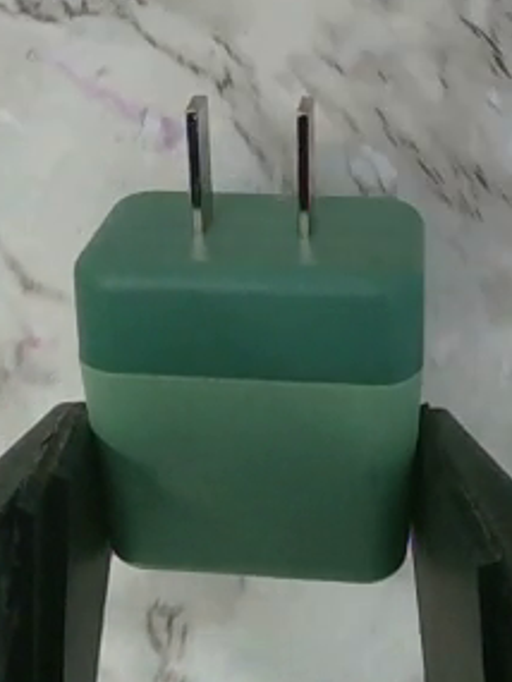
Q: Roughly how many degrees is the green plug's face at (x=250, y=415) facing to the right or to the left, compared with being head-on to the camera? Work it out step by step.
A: Normal (right, down, forward): [-0.13, 0.46, -0.88]
Result: 9° left
